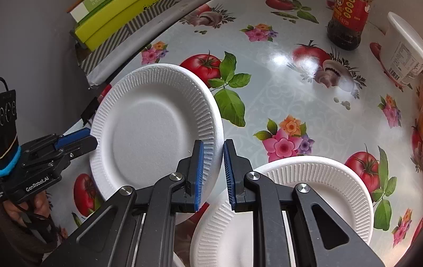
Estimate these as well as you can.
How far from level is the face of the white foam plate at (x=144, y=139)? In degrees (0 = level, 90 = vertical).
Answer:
8 degrees
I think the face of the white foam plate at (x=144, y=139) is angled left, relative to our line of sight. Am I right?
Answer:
Yes
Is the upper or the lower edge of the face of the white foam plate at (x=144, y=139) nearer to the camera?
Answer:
The lower edge
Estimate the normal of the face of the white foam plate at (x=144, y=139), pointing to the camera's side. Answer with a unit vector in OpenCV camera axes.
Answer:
x=-0.26, y=-0.22, z=-0.94
